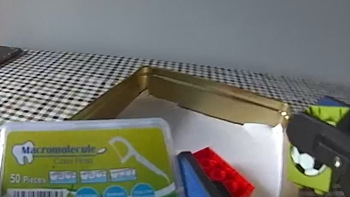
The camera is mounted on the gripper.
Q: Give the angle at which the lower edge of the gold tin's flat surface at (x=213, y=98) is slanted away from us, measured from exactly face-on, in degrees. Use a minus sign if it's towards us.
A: 24
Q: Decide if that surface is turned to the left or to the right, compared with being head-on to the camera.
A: to the left
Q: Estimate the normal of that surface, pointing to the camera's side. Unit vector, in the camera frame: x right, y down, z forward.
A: x=-0.33, y=0.40, z=-0.85
